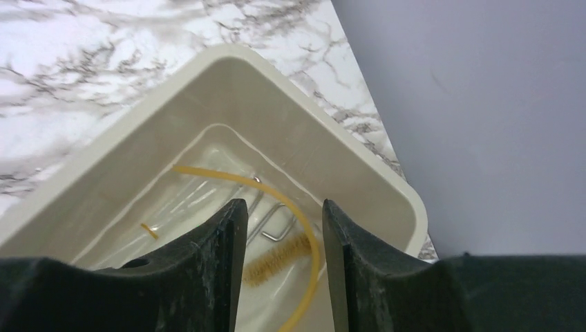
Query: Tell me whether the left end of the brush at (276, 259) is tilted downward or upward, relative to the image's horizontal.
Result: Downward.
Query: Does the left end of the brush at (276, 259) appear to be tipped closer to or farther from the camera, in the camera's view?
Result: Closer to the camera.
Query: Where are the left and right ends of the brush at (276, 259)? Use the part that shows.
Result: (242, 281) and (308, 238)
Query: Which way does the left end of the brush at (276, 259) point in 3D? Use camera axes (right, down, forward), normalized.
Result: x=-0.81, y=0.43, z=-0.39
